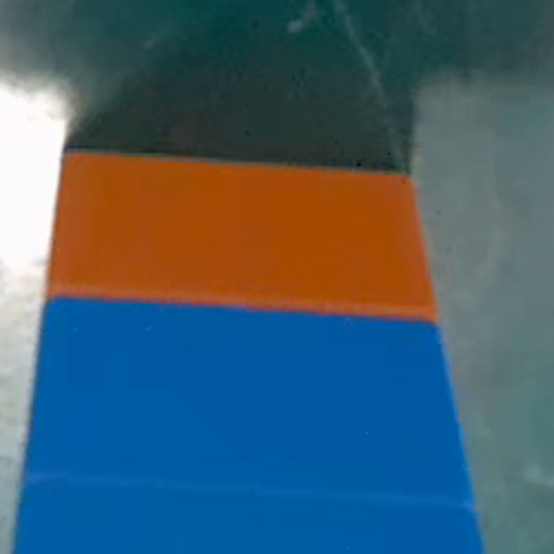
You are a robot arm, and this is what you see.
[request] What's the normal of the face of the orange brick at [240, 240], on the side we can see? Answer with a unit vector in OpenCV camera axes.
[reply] x=0.12, y=-0.77, z=-0.62
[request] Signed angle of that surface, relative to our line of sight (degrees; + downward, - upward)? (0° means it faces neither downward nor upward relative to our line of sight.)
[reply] -52
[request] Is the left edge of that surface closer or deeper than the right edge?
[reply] Closer.
